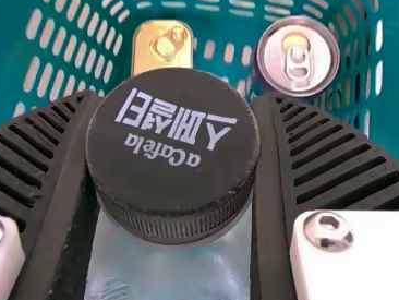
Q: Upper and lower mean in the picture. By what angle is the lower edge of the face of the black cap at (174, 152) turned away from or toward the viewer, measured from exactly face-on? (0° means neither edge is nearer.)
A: 28 degrees toward the viewer.
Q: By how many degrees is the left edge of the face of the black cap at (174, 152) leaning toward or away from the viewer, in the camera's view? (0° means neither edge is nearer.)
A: 4 degrees away from the viewer.
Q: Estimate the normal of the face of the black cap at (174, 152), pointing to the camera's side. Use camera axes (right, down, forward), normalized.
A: x=-0.02, y=-0.47, z=-0.88
